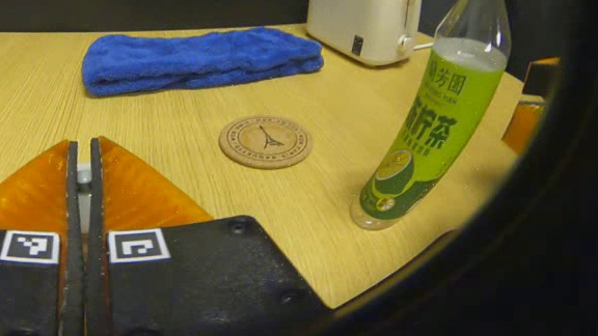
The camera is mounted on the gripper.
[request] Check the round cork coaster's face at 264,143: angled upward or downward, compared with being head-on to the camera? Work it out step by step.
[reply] Normal (right, down, forward): (0.22, -0.73, -0.64)
Result: Upward
